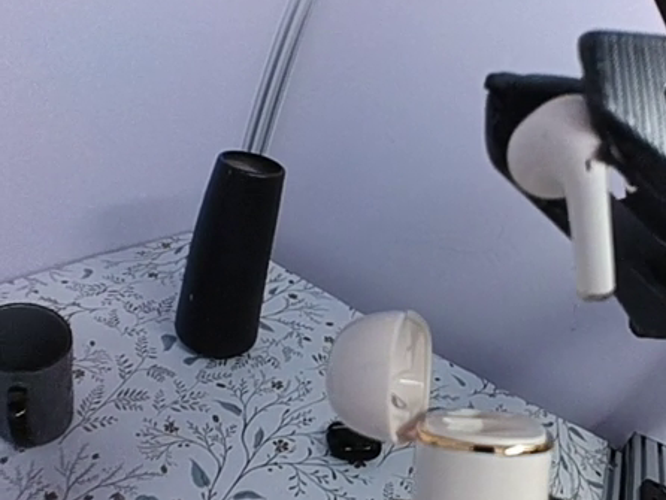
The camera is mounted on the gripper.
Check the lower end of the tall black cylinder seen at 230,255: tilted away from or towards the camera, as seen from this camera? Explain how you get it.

Ends: lower 210,357; upper 255,154
Axis, upper to lower (right, down, forward): (-0.29, 0.89, 0.35)
Result: away from the camera

